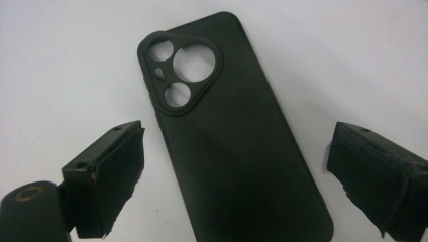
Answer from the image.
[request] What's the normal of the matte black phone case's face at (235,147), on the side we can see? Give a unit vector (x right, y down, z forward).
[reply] (-0.06, -0.21, -0.98)
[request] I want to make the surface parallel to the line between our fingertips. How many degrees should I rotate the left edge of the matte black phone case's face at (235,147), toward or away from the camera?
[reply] turn it toward the camera by 4°
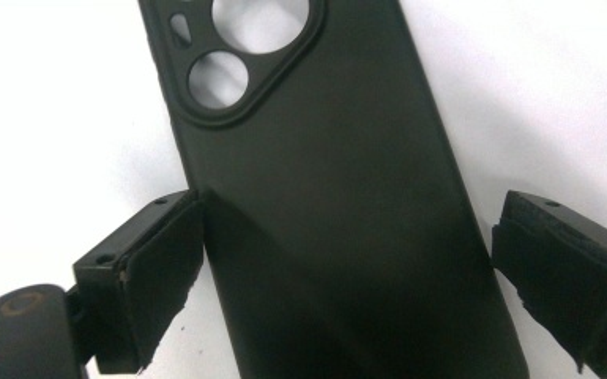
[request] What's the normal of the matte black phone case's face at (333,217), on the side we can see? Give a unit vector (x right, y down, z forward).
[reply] (-0.06, 0.00, -1.00)
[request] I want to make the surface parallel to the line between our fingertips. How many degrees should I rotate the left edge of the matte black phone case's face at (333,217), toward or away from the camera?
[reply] turn it toward the camera by 2°
